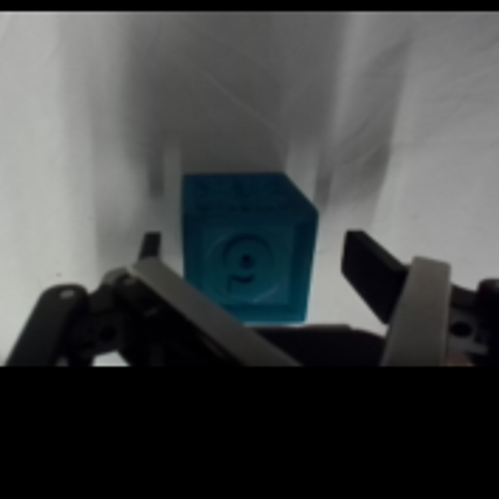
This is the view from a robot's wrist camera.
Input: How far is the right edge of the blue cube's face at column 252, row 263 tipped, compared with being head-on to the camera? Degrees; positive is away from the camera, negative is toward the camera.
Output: 11
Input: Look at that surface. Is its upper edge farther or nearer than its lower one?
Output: nearer
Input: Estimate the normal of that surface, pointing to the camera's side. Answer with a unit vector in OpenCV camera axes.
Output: [0.16, 0.44, -0.88]
